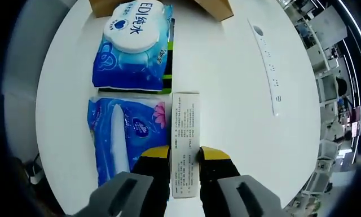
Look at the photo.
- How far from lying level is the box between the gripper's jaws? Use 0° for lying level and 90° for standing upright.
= 19 degrees
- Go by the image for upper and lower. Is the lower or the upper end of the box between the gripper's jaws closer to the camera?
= Lower
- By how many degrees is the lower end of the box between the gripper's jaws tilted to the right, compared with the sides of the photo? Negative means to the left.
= -2
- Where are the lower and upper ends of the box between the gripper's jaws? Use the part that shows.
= [184, 197] and [187, 93]
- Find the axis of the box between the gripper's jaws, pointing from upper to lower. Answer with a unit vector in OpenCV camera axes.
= x=-0.05, y=0.91, z=-0.42
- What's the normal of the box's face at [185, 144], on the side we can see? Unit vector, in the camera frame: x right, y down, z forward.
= x=0.04, y=-0.44, z=-0.89
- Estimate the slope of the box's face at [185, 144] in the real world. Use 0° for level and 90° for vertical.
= 23 degrees
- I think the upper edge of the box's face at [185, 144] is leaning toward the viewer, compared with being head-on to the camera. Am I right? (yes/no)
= No
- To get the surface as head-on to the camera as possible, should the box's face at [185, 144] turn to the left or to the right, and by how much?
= Turn it left by 5 degrees
